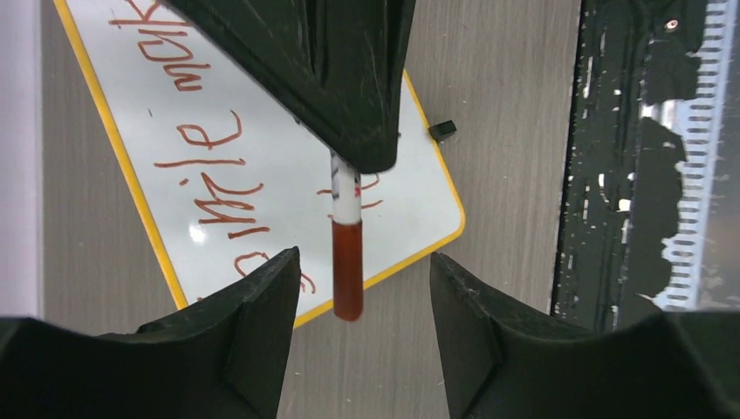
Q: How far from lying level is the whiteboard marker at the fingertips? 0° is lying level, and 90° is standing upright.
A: 20°
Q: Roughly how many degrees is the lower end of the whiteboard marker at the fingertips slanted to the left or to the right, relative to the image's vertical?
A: to the right by 1°
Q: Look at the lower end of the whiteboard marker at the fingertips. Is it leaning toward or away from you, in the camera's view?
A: away from me
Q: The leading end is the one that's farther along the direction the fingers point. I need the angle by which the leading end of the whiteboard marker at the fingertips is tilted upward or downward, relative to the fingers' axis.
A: upward by 64°
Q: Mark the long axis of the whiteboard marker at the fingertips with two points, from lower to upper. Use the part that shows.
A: (349, 321) and (346, 152)
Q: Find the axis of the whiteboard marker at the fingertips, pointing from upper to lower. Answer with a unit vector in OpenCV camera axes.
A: (-0.01, 0.92, 0.40)
